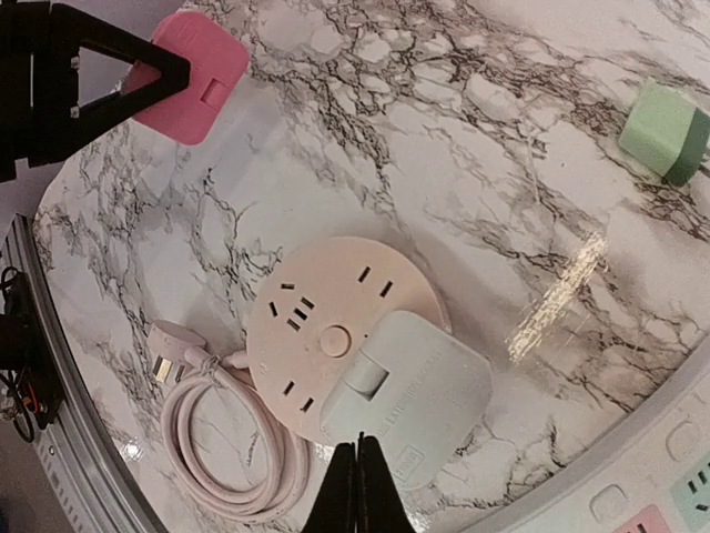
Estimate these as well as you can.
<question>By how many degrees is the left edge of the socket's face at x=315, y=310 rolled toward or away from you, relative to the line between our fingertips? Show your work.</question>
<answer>Normal (right, down, forward): x=-0.34, y=-0.21, z=-0.92
Line between the fingertips: x=1.00, y=-0.01, z=0.02
Result: away from me by 21°</answer>
